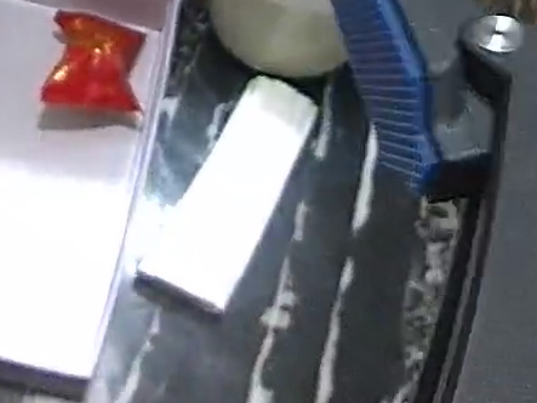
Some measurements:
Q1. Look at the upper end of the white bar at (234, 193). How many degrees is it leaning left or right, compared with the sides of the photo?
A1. Right by 28 degrees

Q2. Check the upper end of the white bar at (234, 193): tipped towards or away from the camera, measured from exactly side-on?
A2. Away

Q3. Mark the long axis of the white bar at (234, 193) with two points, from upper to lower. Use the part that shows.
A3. (289, 84) and (174, 299)

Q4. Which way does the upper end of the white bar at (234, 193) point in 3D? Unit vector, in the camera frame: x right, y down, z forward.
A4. x=0.36, y=-0.84, z=0.41

